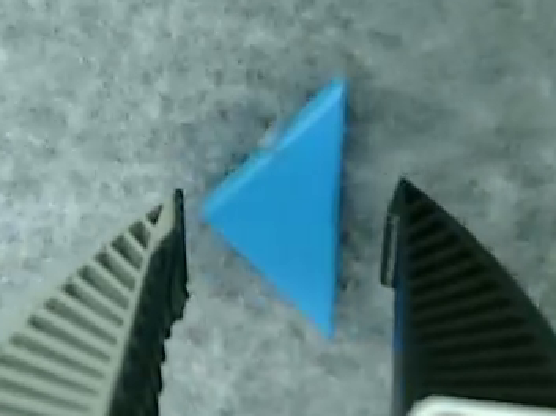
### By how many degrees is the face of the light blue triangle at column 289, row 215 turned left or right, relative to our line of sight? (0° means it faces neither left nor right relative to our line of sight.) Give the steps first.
Normal (right, down, forward): [0.06, 0.40, -0.91]
Result: right by 5 degrees

